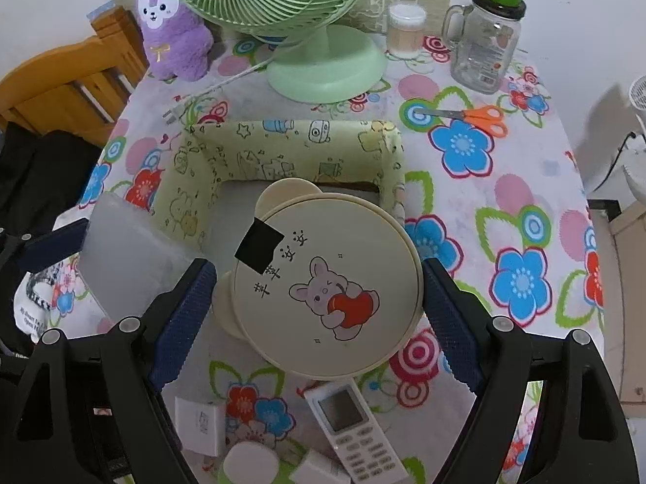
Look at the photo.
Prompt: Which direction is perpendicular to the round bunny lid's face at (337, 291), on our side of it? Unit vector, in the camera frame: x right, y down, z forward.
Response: (-0.04, -0.03, -1.00)

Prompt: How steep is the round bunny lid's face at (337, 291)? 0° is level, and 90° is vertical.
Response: 17 deg

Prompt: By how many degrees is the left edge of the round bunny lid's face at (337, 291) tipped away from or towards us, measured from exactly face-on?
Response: 0 deg

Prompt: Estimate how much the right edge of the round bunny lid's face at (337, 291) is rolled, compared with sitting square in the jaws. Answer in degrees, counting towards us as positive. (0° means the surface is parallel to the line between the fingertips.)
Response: 4

